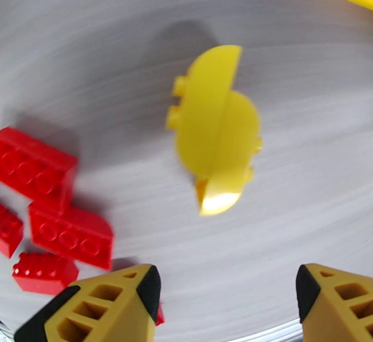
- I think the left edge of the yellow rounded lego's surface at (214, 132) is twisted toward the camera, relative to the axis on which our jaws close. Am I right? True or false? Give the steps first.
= Normal (right, down, forward): x=0.08, y=0.37, z=-0.93
Line between the fingertips: x=0.99, y=0.01, z=-0.14
Result: true
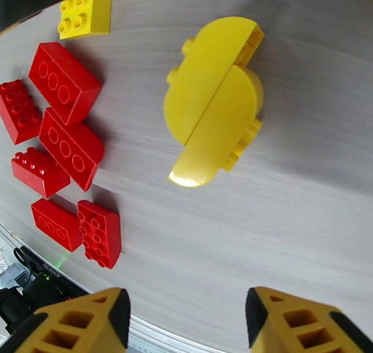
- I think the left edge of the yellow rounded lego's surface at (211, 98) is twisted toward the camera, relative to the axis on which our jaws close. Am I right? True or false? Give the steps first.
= Normal (right, down, forward): x=-0.40, y=0.39, z=-0.83
Line between the fingertips: x=1.00, y=-0.01, z=-0.03
Result: false
